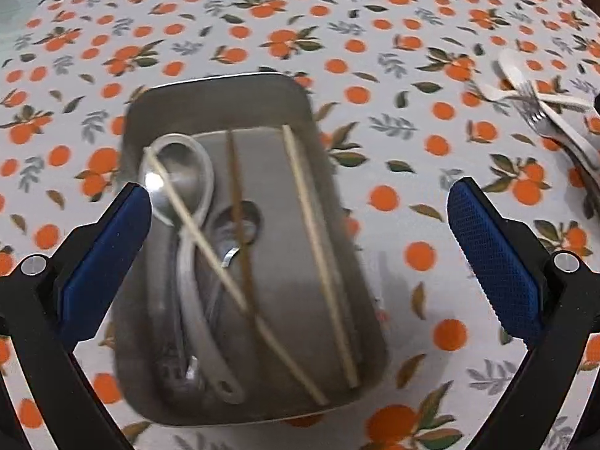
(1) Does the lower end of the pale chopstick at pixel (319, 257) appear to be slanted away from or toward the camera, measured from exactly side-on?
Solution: toward the camera
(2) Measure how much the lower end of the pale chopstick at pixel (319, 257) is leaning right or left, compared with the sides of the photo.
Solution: 15 degrees right
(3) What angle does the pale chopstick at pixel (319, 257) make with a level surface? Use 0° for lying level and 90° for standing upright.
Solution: 1 degree
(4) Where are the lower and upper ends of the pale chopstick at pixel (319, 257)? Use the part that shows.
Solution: (355, 388) and (286, 124)
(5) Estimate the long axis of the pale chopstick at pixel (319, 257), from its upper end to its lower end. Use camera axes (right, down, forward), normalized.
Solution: (0.21, 0.89, -0.42)
